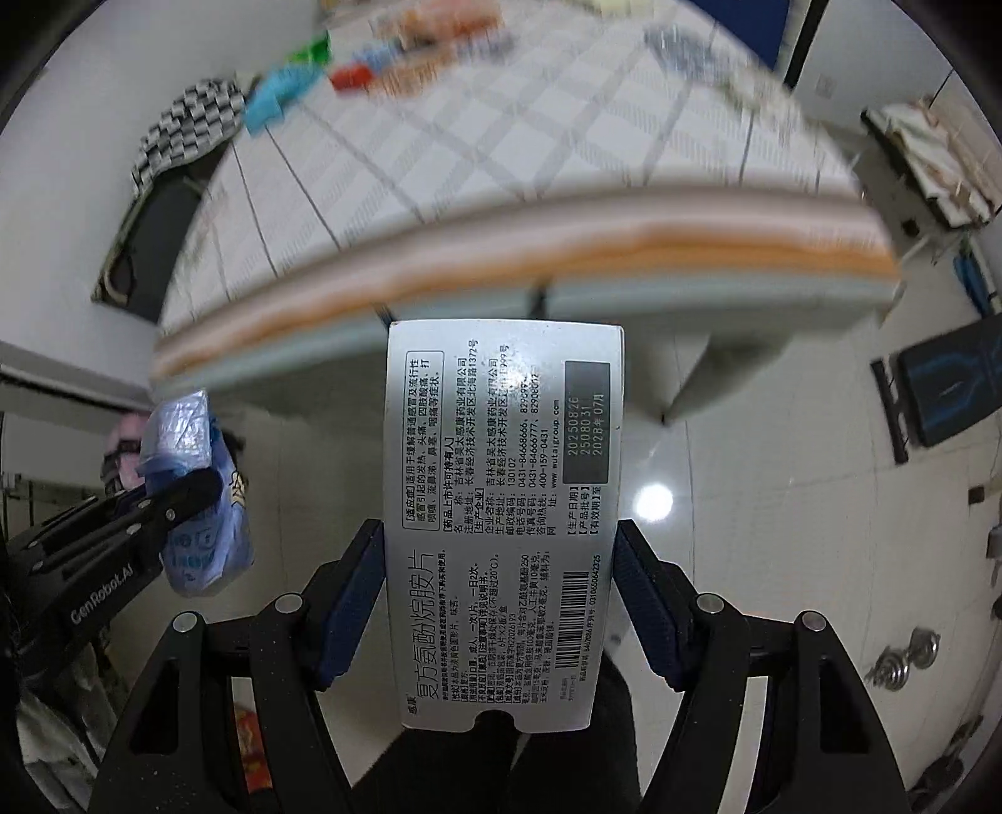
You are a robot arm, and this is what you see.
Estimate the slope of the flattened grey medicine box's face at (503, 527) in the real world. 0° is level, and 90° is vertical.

17°

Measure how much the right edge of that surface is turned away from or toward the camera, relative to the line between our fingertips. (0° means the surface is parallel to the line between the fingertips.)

0°

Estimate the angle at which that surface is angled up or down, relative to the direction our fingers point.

Up by 15°

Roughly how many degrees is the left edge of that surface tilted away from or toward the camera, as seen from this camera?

Toward by 1°

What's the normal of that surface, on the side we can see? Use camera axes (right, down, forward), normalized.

x=0.01, y=-0.05, z=-1.00

